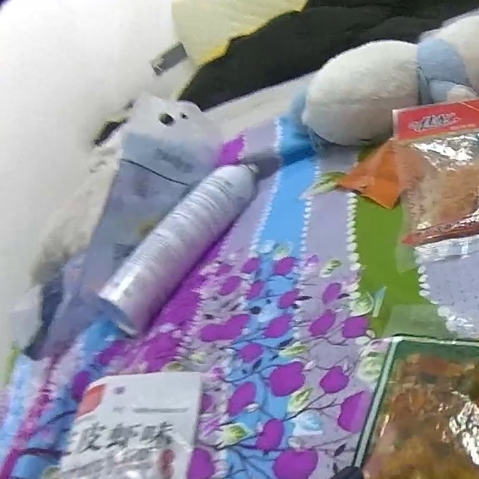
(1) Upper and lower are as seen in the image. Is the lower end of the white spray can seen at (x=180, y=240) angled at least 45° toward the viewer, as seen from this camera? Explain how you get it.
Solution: Ends: lower (x=116, y=323); upper (x=253, y=164)
Axis, upper to lower (right, down, forward): (-0.56, 0.64, -0.52)
Result: No.
